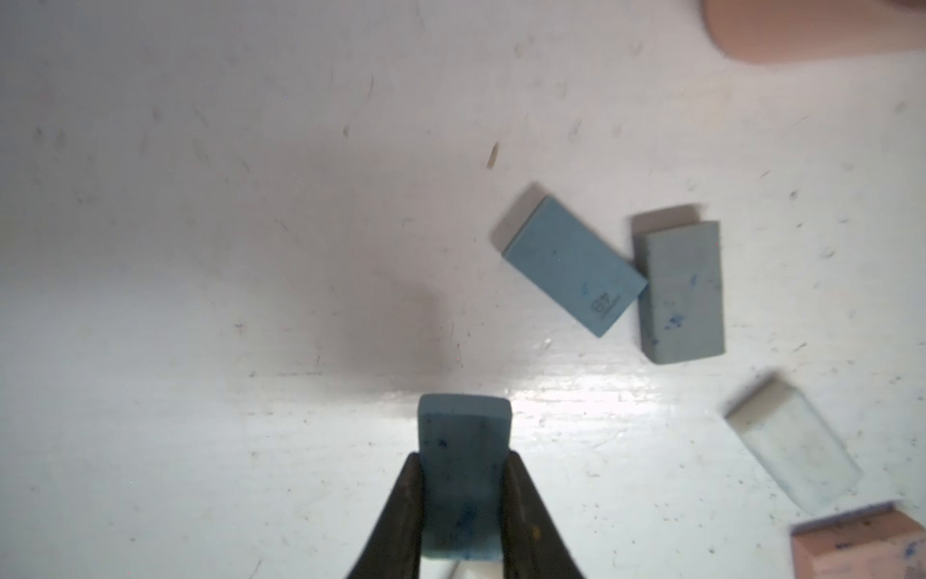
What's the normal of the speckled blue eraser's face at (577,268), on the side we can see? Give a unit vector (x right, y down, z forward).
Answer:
x=-0.02, y=0.22, z=-0.98
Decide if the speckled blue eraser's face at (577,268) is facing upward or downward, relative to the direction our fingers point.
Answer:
upward
